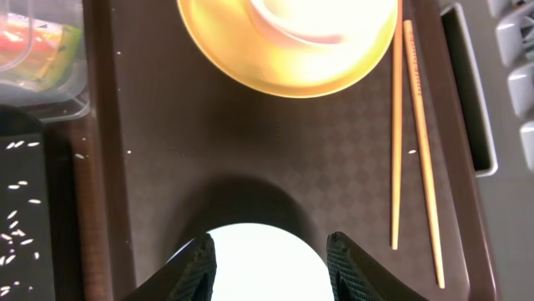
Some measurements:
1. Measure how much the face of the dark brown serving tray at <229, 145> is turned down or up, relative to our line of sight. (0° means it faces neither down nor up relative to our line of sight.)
8 deg up
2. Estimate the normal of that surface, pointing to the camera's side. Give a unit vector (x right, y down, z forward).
x=0.14, y=-0.12, z=-0.98
